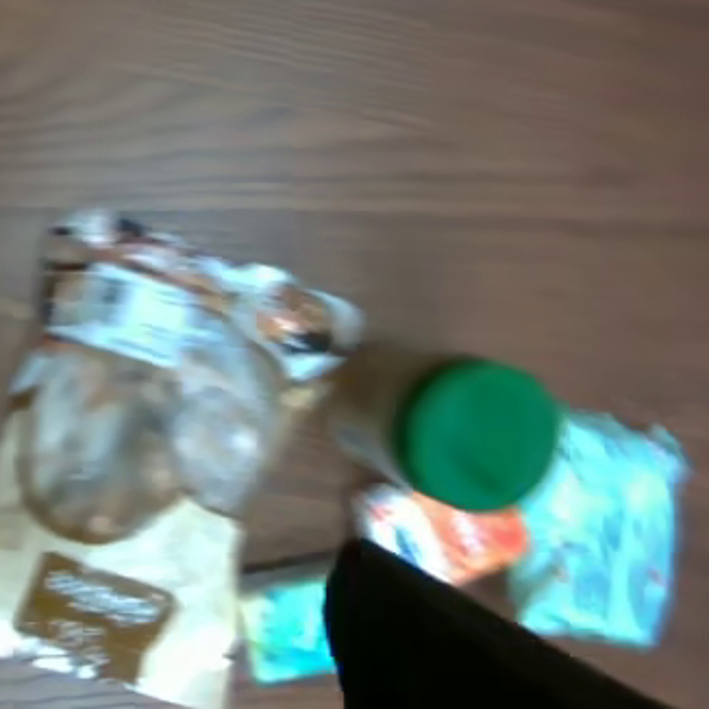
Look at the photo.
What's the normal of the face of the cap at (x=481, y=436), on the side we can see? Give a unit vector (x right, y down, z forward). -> x=0.49, y=0.12, z=-0.86
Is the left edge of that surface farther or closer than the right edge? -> Closer
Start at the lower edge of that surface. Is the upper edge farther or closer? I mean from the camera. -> Closer
